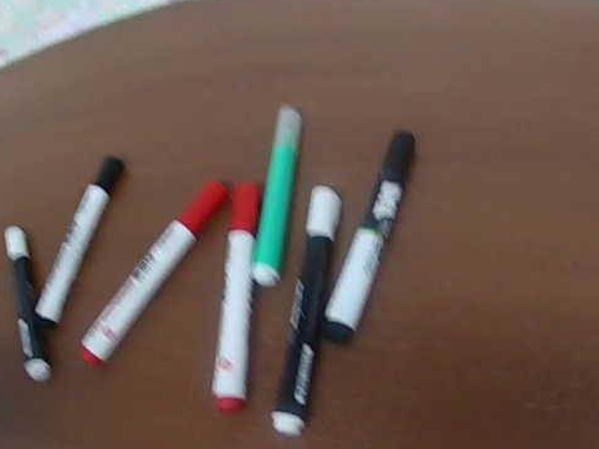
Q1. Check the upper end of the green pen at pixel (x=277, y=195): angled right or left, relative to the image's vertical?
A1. Right

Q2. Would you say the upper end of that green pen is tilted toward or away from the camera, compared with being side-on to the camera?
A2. Away

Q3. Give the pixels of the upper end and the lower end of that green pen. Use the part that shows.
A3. (x=292, y=106) and (x=262, y=285)

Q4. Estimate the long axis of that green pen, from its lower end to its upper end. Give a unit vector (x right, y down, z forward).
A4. [0.12, -0.84, 0.53]

